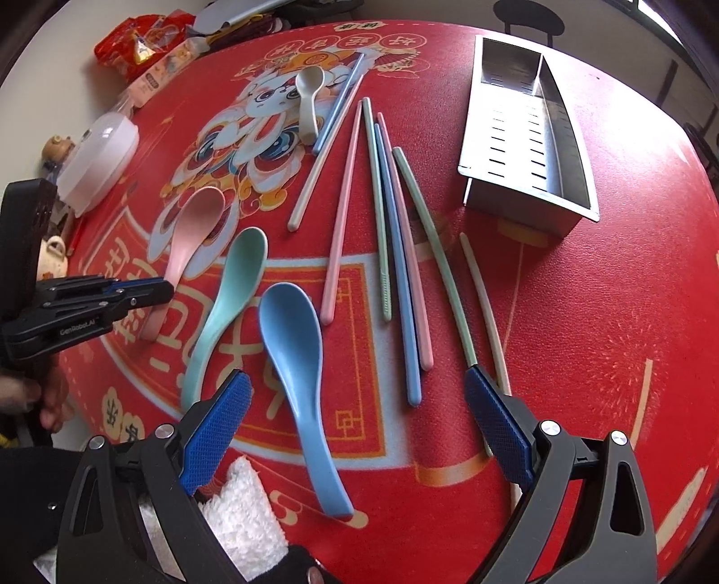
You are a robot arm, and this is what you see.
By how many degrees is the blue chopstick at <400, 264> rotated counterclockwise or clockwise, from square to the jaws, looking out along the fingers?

counterclockwise by 5°

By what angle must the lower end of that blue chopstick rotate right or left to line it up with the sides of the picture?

turn it left by 8°

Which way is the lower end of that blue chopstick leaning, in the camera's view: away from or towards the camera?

towards

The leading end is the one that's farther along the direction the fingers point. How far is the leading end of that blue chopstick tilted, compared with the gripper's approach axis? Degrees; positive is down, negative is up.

-56

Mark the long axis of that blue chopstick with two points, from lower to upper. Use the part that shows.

<416, 406> and <374, 123>

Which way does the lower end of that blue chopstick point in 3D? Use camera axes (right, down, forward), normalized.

[0.07, 0.94, -0.34]

